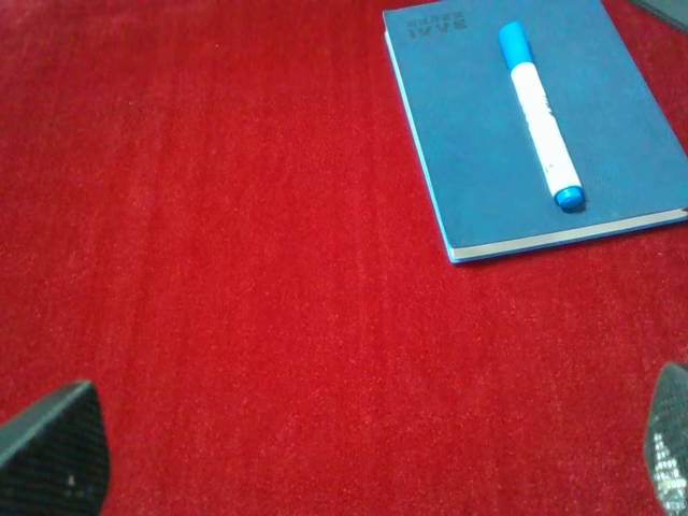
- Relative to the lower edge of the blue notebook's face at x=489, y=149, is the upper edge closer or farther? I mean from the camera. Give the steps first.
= Normal (right, down, forward): (-0.08, -0.47, -0.88)
Result: farther
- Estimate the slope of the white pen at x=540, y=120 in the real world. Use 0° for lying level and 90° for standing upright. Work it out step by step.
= Ends: upper x=505, y=25; lower x=573, y=212
Axis, lower to upper (right, down, forward): (-0.14, -0.86, 0.49)
Up: (-0.07, -0.49, -0.87)
Result: 0 degrees
